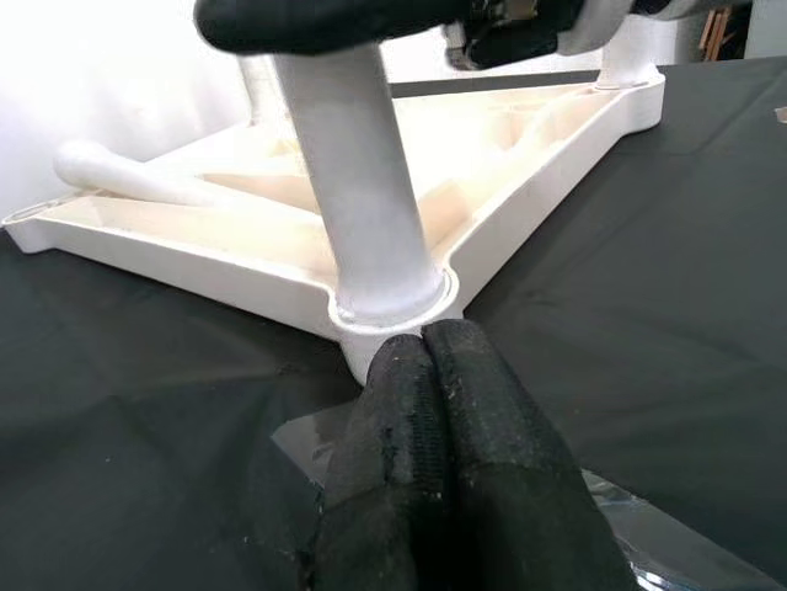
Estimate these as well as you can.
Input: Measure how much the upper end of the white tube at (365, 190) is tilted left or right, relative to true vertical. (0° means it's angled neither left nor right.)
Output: Right by 1 degree.
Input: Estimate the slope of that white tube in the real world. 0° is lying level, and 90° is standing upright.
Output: 86 degrees.
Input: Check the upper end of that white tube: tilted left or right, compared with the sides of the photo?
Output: Left.
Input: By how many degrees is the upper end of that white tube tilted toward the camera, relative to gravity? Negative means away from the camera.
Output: -4
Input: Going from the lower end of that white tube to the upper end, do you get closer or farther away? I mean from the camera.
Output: Closer.
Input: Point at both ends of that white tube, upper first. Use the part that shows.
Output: (326, 42) and (399, 323)
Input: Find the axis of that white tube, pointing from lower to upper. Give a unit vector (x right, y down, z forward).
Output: (-0.22, -0.87, -0.45)
